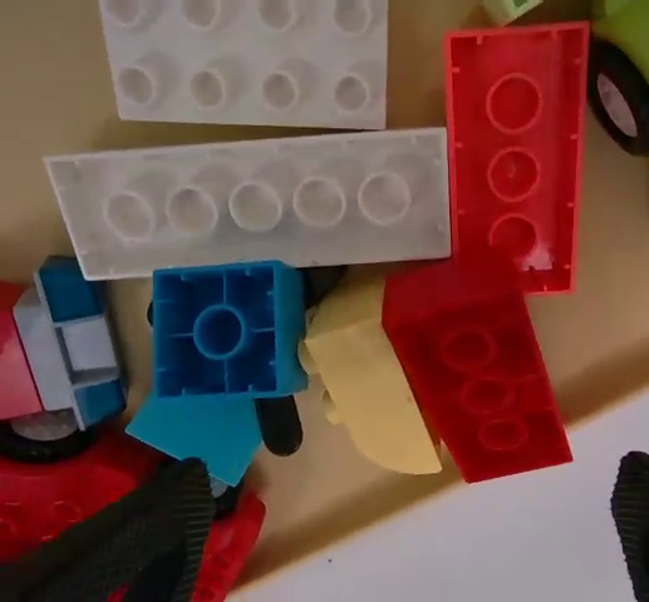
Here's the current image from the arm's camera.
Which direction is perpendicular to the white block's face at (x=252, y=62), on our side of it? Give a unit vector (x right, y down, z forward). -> x=-0.21, y=0.30, z=-0.93
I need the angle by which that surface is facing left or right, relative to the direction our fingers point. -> Left by 2°.
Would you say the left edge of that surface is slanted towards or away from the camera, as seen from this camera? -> Away.
